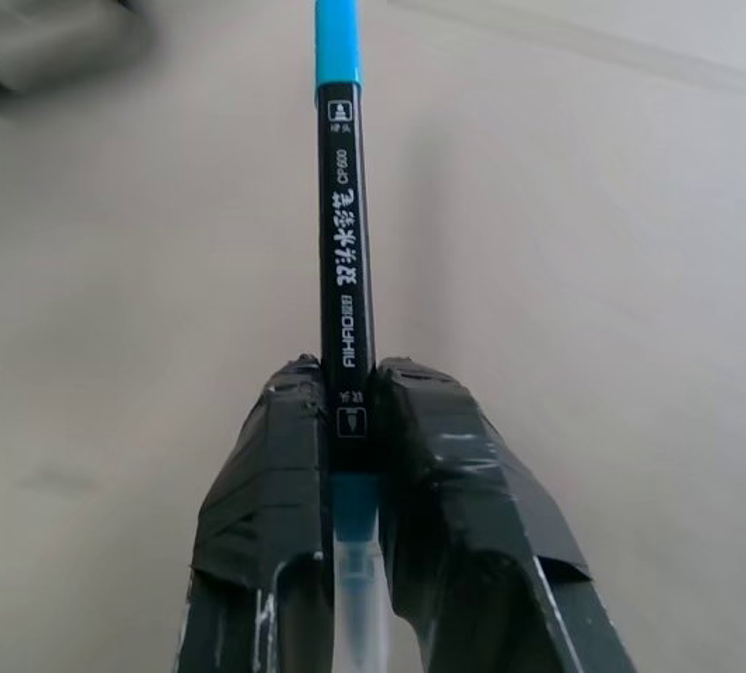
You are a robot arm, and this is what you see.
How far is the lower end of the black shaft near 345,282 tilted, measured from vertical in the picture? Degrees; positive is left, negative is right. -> -2
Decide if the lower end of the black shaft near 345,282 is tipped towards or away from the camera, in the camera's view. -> Towards the camera.
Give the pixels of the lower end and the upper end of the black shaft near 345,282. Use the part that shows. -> 353,470 and 337,84
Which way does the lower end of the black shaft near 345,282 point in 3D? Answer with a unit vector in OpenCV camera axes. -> [0.05, 0.98, -0.21]
